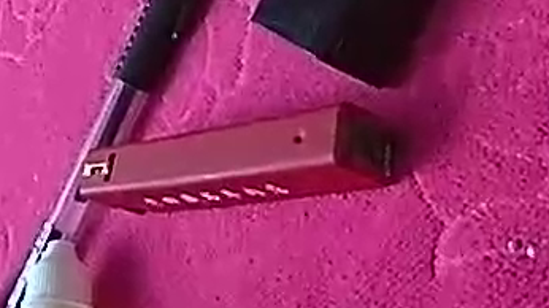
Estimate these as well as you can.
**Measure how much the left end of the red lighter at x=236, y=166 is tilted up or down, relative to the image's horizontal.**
Down by 9°

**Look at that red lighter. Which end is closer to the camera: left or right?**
The right end

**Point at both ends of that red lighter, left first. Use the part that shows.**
x=75, y=188 and x=395, y=137

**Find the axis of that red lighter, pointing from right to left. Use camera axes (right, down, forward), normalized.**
(-0.71, 0.12, 0.69)

